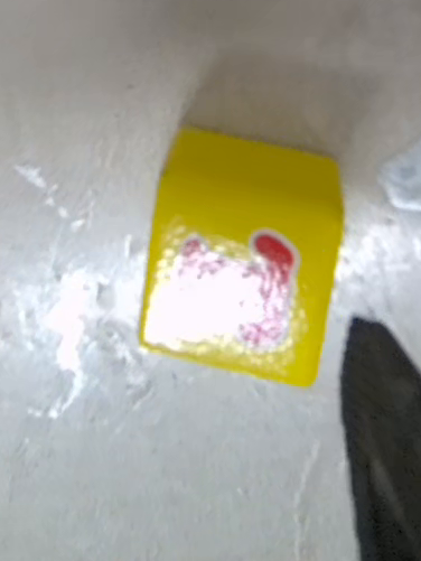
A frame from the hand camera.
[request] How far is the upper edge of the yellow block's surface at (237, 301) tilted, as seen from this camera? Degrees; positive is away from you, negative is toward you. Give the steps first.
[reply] Normal (right, down, forward): [-0.11, 0.47, -0.88]
Result: -29
